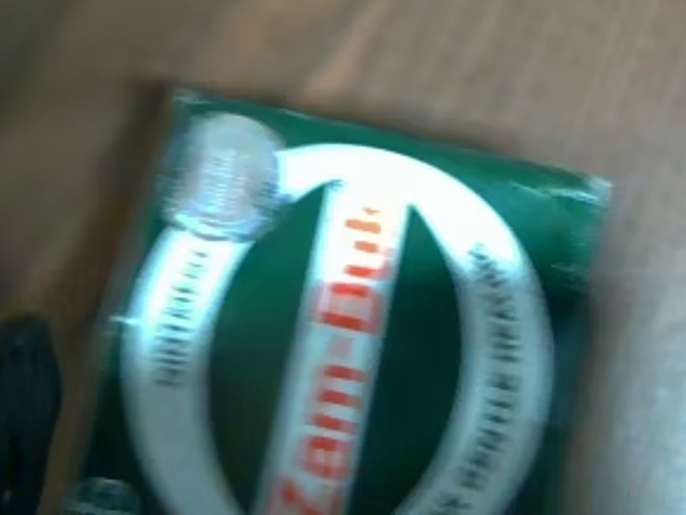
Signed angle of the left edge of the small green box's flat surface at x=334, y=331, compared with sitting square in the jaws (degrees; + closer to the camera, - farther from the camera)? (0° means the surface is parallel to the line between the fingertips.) -2
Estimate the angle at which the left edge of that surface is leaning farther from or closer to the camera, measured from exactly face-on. Farther by 6°.
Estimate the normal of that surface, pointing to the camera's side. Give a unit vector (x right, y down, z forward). [-0.10, -0.04, -0.99]
